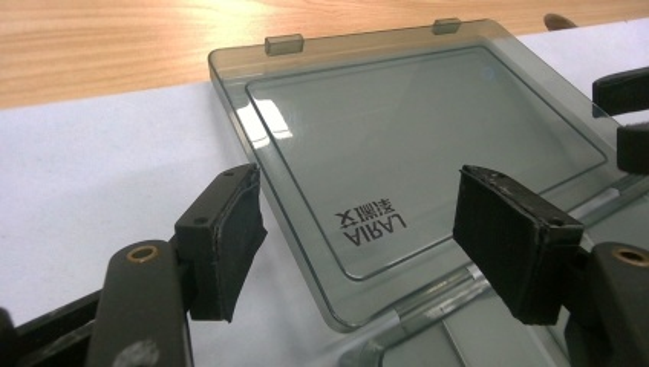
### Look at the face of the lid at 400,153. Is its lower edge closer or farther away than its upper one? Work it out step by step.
Normal (right, down, forward): [0.23, -0.49, -0.84]
Result: closer

